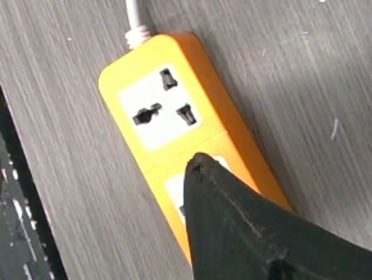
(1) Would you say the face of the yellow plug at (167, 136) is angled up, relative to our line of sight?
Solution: no
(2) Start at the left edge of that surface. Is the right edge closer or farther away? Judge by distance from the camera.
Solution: closer
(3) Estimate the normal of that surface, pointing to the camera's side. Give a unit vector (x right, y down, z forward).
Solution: [-0.33, 0.18, -0.93]
